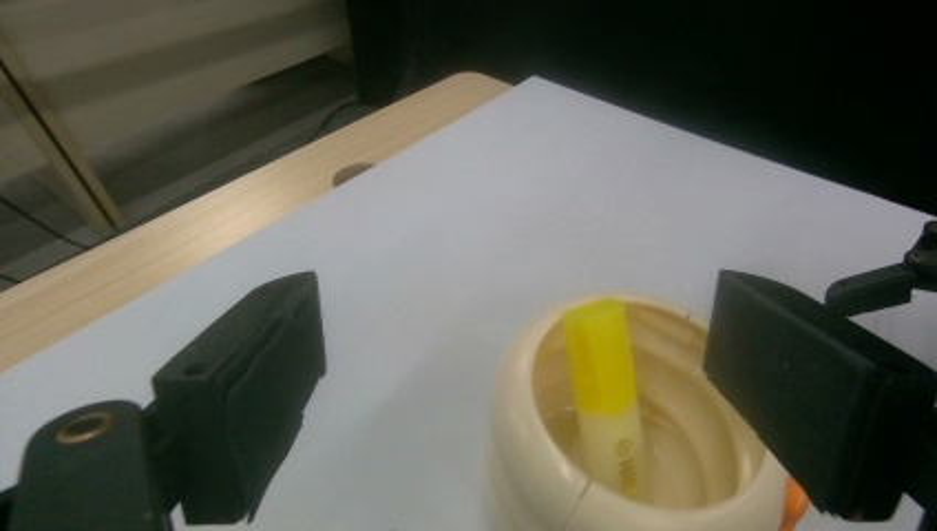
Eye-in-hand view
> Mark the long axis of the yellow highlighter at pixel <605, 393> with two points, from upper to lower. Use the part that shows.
<594, 300> and <617, 497>
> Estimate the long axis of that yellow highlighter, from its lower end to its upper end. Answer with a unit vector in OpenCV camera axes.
[-0.16, -0.97, -0.17]
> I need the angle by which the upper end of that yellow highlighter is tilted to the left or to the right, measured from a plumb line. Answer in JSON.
{"direction": "left", "degrees": 29}
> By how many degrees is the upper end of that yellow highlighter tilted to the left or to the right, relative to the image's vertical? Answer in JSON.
{"direction": "left", "degrees": 7}
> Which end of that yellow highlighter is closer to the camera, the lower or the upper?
The upper end
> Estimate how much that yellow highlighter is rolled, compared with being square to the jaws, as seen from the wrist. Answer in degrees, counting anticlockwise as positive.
9
